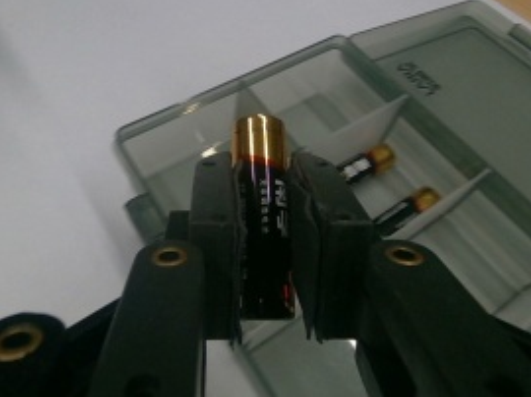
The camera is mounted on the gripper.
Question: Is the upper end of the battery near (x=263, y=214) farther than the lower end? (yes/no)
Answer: Yes.

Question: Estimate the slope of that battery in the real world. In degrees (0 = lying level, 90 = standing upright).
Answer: 16 degrees.

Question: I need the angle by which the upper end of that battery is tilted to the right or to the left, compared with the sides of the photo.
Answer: Left by 3 degrees.

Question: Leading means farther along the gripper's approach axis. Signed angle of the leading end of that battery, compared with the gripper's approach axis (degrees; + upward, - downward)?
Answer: 55

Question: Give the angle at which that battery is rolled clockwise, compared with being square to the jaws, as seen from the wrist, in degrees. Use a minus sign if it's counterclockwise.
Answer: -2

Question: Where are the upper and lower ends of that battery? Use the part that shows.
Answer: (x=258, y=114) and (x=269, y=319)

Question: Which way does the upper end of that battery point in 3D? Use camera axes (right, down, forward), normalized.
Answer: (-0.05, -0.98, 0.20)

